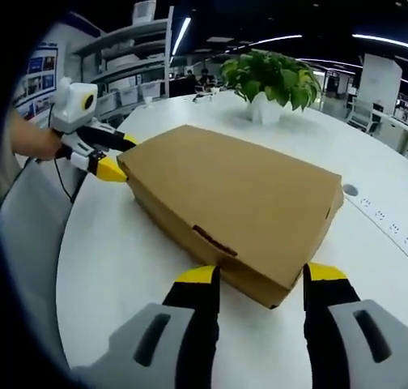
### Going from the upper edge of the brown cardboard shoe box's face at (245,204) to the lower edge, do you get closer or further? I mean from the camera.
Closer.

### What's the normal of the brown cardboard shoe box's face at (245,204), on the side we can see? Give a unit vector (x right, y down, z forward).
x=-0.17, y=-0.75, z=-0.64

